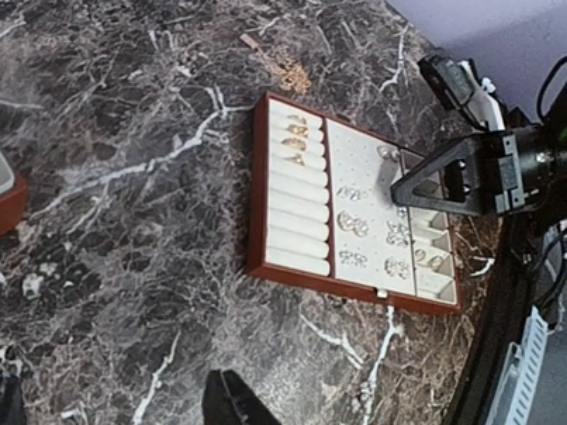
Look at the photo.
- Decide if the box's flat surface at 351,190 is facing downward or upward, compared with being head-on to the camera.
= up
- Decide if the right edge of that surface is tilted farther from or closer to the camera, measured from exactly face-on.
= farther
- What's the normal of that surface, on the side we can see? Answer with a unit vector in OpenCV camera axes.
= [0.52, -0.40, -0.75]
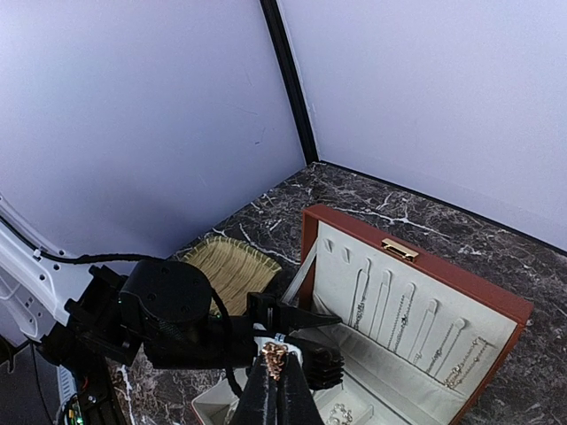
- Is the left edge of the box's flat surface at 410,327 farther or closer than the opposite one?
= farther
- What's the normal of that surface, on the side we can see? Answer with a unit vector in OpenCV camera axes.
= [-0.80, 0.28, -0.53]
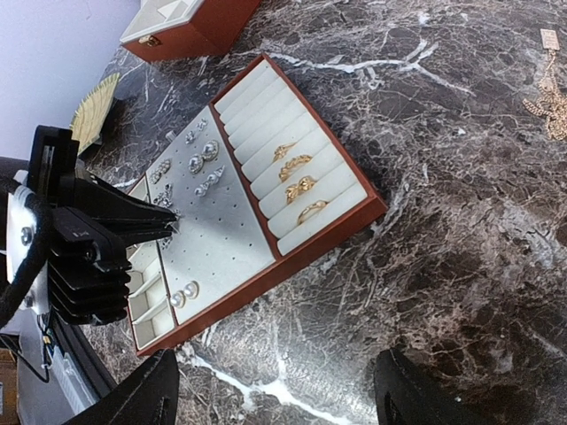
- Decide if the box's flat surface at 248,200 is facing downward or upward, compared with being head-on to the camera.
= up
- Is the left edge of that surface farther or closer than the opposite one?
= farther
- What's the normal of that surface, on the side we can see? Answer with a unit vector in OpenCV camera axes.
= [-0.52, -0.28, -0.81]
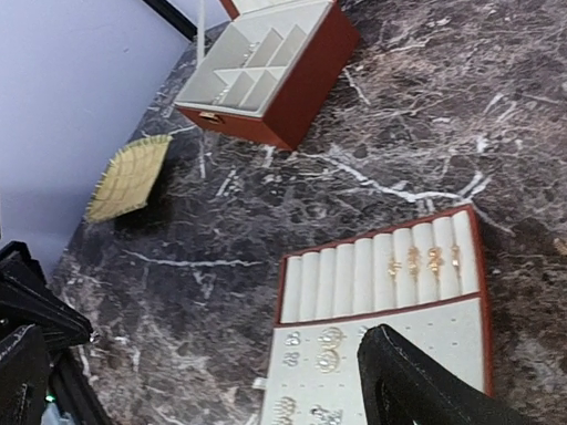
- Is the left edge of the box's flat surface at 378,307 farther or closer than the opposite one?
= farther
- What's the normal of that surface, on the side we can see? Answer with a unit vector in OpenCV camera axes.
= [-0.58, -0.48, -0.66]
